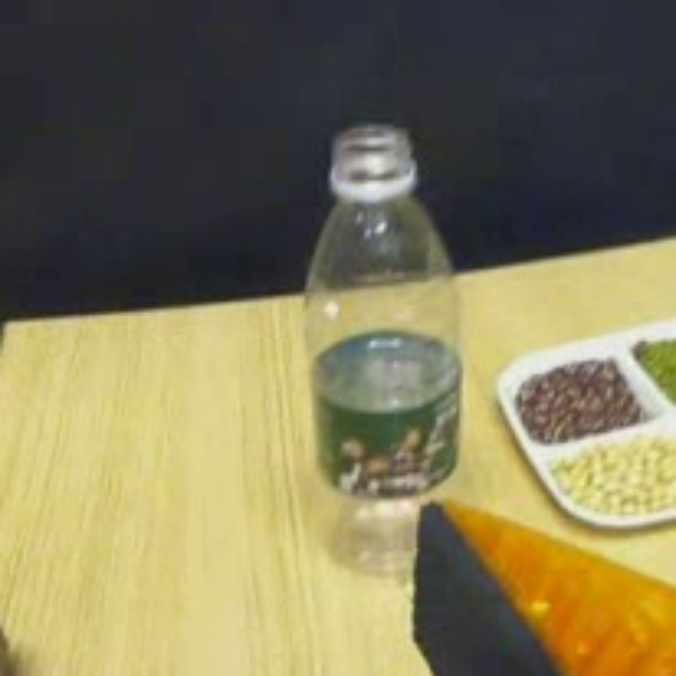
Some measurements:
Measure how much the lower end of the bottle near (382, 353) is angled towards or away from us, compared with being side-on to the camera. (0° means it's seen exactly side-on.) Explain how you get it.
Ends: lower (384, 579); upper (371, 126)
Axis, upper to lower (right, down, forward): (0.05, 0.90, 0.44)
Result: away from us by 29 degrees
